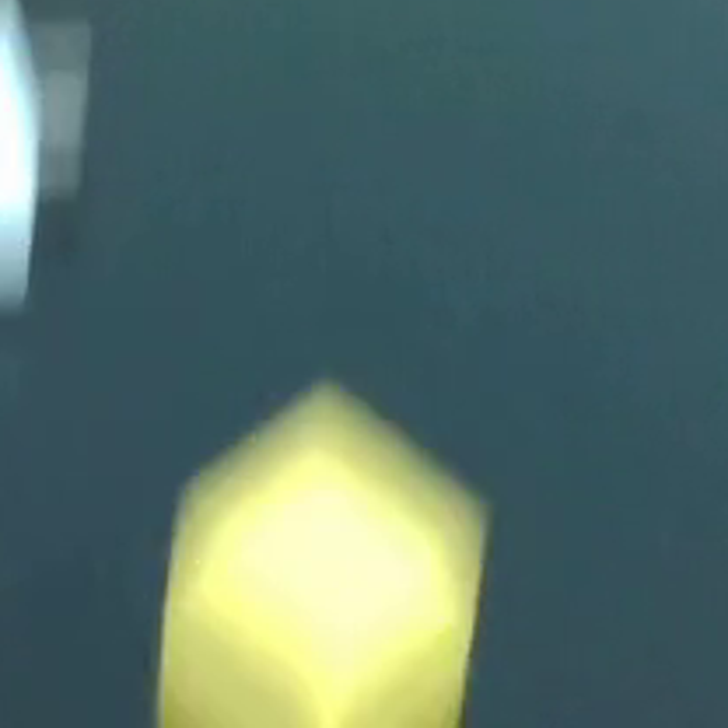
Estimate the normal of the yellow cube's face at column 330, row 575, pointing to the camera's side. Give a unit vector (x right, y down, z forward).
(0.11, -0.69, -0.71)

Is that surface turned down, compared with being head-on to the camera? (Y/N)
N

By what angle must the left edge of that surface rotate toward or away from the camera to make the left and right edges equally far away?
Turn it 8 deg away from the camera

